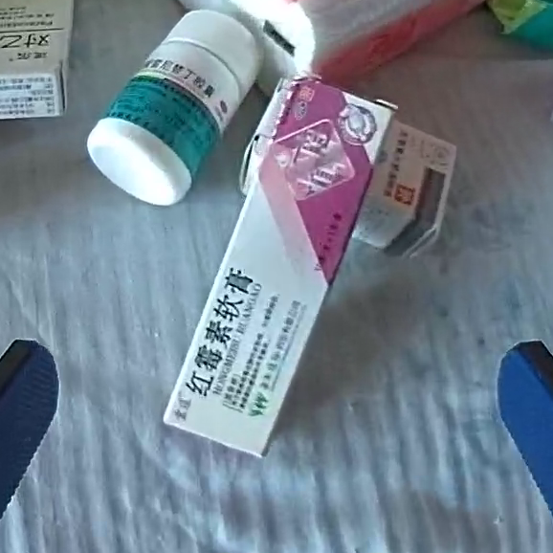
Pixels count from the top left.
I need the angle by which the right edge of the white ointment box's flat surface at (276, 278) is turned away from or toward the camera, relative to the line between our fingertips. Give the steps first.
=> Normal (right, down, forward): [0.03, 0.07, -1.00]
Line between the fingertips: [1.00, 0.00, 0.01]
Result: 1° away.
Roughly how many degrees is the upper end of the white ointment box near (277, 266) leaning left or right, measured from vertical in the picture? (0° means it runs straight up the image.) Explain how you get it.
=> Ends: upper (339, 87); lower (214, 443)
Result: 19° right.
